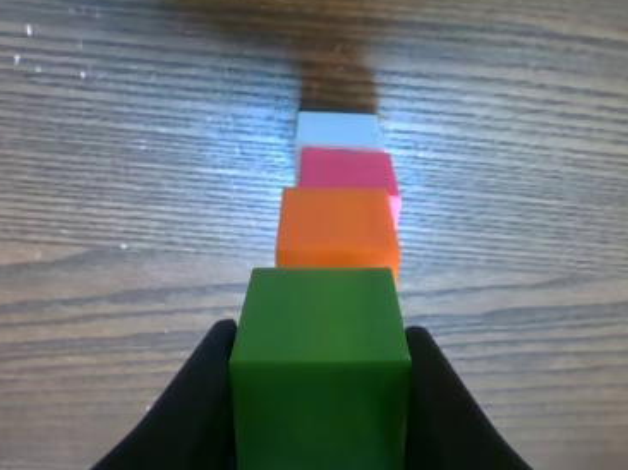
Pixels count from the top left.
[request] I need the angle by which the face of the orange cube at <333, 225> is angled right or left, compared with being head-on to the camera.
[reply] left by 1 degree
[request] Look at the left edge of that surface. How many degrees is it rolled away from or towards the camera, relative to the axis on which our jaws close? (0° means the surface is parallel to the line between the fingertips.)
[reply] away by 2 degrees
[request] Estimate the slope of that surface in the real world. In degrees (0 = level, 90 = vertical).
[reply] 83 degrees
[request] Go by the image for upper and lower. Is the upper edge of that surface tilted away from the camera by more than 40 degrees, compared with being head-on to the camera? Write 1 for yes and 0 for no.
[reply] 1
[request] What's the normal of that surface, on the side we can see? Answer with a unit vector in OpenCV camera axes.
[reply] [-0.03, -0.78, -0.62]
